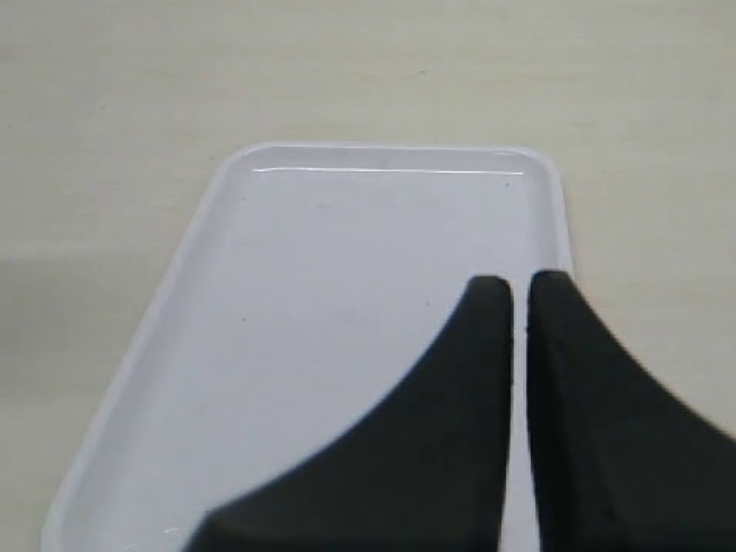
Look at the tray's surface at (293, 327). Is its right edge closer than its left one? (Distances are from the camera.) yes
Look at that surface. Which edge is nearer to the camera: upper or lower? lower
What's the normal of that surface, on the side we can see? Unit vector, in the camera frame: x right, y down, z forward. x=-0.09, y=-0.69, z=-0.72
